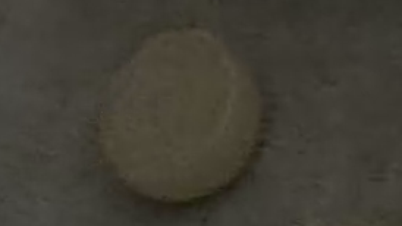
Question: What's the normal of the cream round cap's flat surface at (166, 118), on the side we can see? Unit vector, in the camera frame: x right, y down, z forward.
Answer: (-0.54, -0.39, -0.75)

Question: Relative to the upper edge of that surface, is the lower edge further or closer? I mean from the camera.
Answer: Closer.

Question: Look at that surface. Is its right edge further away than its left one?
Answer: No.

